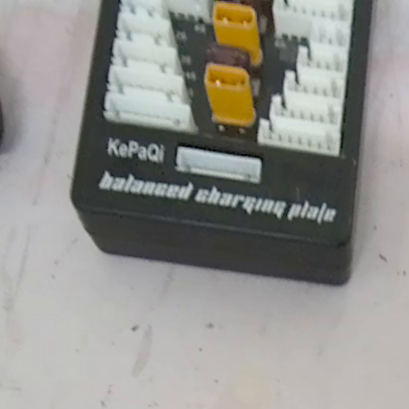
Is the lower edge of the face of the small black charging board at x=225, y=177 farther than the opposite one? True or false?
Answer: False.
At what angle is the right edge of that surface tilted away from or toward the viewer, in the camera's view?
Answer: Toward by 11°.
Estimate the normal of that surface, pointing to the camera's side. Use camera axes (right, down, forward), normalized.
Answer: [-0.18, -0.61, -0.78]
